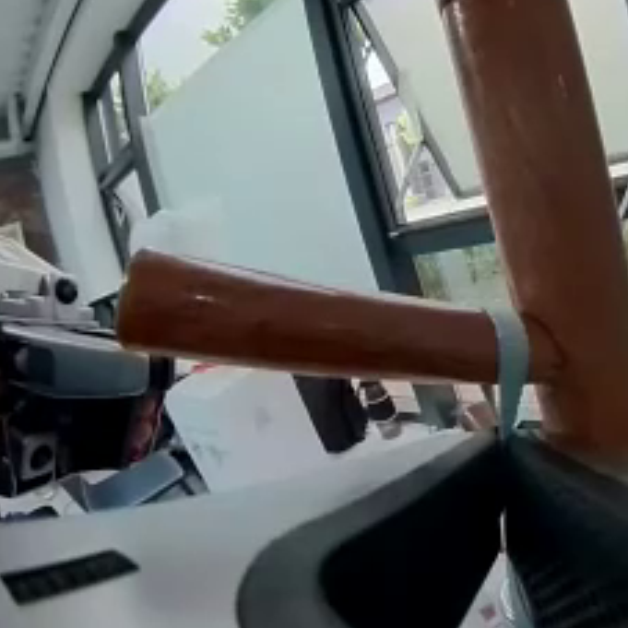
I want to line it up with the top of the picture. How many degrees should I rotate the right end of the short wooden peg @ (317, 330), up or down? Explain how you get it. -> Ends: right (499, 345); left (120, 301)
Result: Turn it up by 7°
